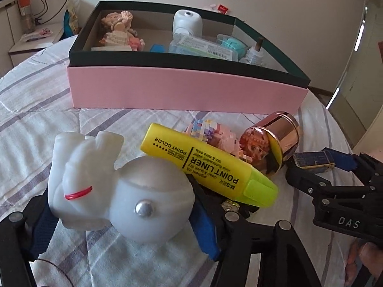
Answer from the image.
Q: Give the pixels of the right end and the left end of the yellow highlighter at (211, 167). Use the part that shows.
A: (274, 201) and (146, 132)
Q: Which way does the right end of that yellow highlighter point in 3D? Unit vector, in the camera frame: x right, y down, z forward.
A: [0.88, 0.47, 0.05]
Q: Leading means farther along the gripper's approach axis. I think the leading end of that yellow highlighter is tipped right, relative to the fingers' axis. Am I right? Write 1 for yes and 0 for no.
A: 0
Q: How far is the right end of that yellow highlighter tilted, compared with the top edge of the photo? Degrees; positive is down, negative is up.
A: 29
